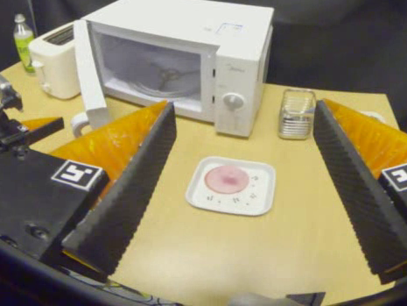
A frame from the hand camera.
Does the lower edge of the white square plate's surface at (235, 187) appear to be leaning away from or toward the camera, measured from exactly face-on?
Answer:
toward
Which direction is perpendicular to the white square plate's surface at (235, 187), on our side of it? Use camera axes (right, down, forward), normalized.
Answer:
(0.01, -0.62, -0.78)
